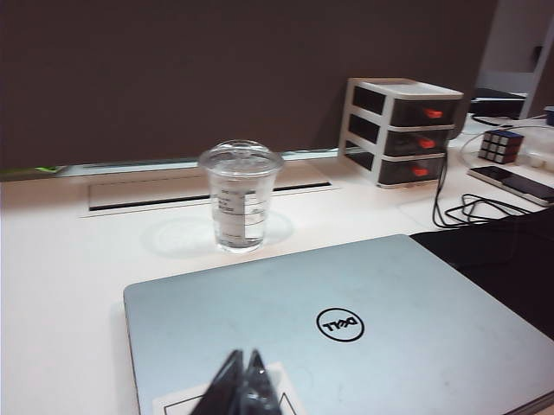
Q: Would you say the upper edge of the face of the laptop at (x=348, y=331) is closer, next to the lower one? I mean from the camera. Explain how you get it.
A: Normal (right, down, forward): x=0.07, y=-0.90, z=-0.43
Result: no
